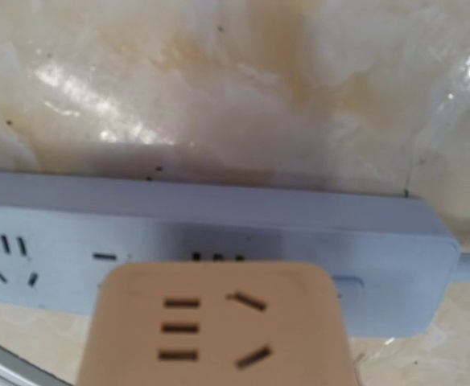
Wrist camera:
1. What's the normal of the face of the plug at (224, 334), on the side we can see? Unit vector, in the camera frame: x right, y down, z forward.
[0.03, -0.80, -0.61]
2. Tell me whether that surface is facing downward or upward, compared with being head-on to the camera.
up
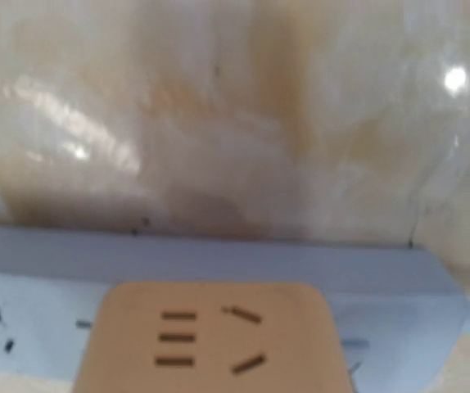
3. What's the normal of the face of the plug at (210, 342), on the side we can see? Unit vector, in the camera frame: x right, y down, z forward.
[0.07, -0.88, -0.47]
